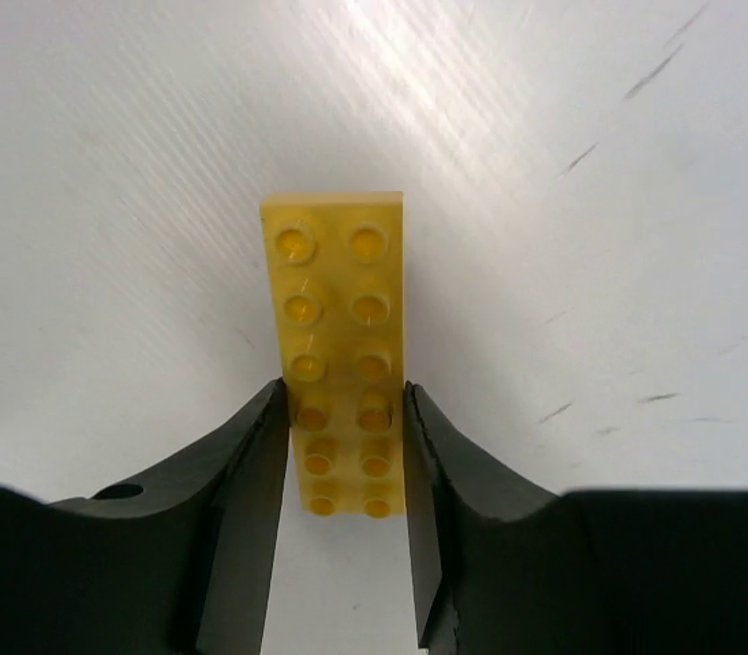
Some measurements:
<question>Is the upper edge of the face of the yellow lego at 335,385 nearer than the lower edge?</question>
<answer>Yes.</answer>
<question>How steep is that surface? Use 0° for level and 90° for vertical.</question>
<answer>11 deg.</answer>
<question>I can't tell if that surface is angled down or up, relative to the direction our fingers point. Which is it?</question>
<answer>Up.</answer>
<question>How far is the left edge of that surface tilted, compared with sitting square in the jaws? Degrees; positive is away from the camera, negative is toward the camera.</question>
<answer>1</answer>
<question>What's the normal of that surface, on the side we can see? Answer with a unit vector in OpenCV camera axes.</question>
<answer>[-0.01, 0.47, -0.88]</answer>
